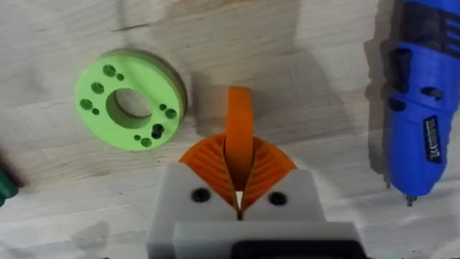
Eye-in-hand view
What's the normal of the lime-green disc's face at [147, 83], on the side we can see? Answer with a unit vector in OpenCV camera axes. (0.02, 0.51, -0.86)
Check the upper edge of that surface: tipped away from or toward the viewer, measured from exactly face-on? toward the viewer
